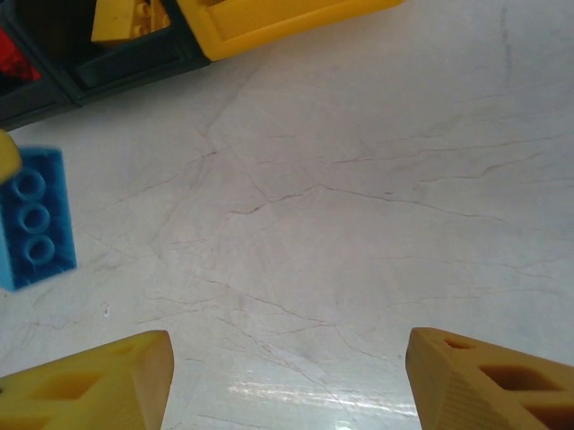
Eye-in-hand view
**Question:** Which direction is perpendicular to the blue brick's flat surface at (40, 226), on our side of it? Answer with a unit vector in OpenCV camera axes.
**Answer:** (0.87, 0.09, -0.49)

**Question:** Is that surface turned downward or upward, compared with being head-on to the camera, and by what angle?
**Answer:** Down by 7 deg

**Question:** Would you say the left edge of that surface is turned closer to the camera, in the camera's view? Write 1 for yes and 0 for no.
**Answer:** 1

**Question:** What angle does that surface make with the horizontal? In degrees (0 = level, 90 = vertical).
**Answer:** 83 deg

